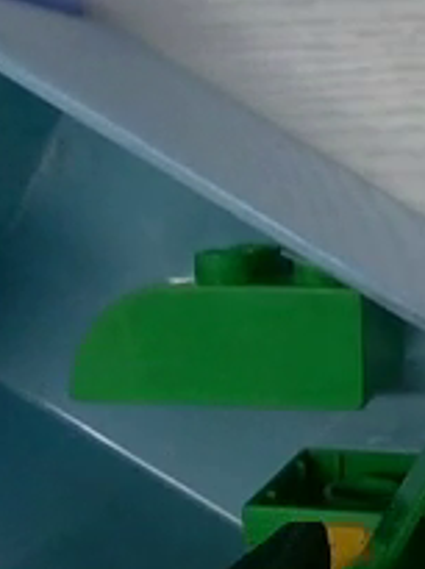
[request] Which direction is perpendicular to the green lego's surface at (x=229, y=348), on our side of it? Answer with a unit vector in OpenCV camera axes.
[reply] [-0.35, 0.09, -0.93]
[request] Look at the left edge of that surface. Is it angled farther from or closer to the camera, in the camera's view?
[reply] farther from the camera
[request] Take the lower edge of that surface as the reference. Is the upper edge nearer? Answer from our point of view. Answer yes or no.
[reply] yes
